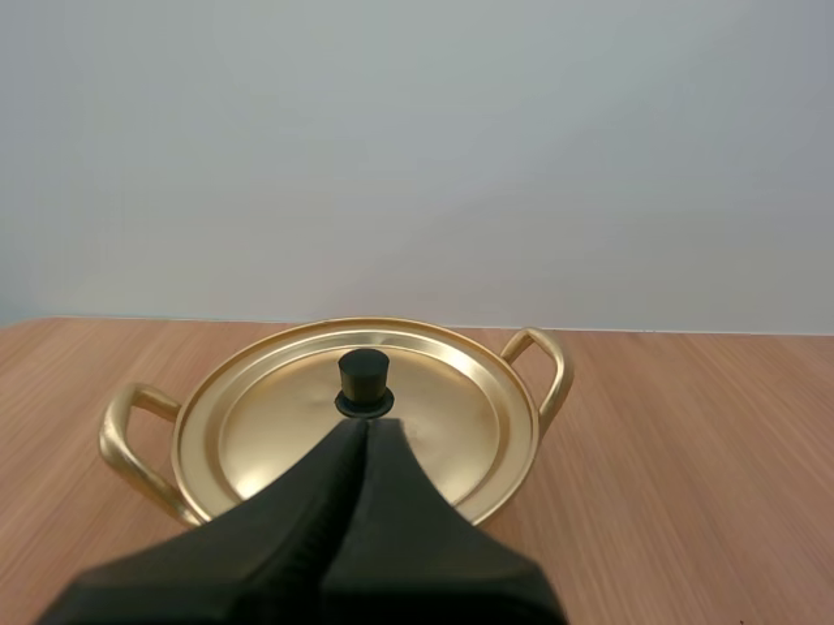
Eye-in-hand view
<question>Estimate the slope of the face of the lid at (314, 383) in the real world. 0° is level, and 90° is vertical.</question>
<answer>3°</answer>
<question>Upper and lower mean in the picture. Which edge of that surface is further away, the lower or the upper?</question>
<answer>Upper</answer>
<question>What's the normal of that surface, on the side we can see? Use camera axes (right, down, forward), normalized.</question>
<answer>x=0.02, y=-0.89, z=-0.45</answer>
